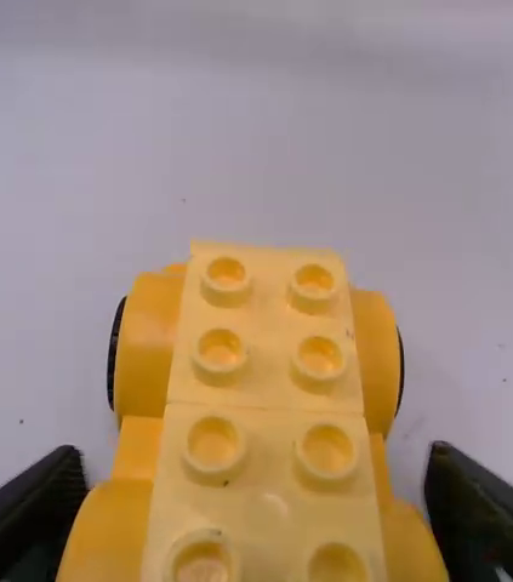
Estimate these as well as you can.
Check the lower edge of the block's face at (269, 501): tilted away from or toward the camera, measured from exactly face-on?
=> toward
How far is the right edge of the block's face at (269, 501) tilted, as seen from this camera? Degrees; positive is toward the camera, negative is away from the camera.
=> -5
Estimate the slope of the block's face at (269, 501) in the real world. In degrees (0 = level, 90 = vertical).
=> 3 degrees
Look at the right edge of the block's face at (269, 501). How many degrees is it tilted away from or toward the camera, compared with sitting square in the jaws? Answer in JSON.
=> {"direction": "away", "degrees": 4}
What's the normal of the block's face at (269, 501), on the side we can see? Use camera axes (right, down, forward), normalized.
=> (0.06, -0.67, -0.74)
